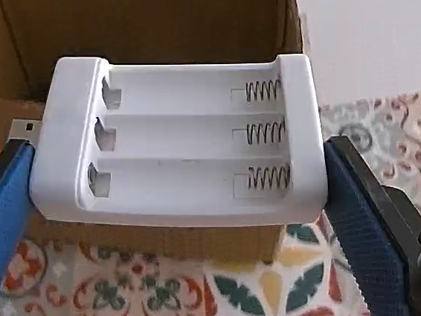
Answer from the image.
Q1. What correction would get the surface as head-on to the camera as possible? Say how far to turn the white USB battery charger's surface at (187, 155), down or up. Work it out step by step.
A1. Normal (right, down, forward): [-0.02, -0.41, -0.91]
Result: Turn it down by 25 degrees

